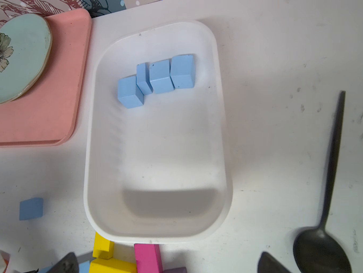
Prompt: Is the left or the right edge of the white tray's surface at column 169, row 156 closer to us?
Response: Right

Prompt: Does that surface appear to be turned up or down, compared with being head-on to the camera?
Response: Up

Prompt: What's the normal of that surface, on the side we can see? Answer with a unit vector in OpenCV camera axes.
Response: (-0.18, -0.33, -0.93)

